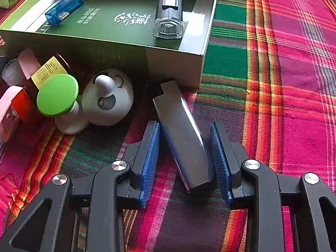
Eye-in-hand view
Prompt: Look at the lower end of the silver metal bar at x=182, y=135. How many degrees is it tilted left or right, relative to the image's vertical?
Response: Right by 20°.

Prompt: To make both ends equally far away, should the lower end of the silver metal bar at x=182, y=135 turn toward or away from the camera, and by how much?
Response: Turn it away from the camera by 23°.

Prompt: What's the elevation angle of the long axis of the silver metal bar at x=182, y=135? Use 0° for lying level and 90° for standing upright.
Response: 0°.

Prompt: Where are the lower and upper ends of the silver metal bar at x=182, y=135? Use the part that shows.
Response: x=202, y=186 and x=164, y=82

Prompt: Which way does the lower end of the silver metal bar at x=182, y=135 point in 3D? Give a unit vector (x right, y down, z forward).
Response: [0.28, 0.87, -0.42]

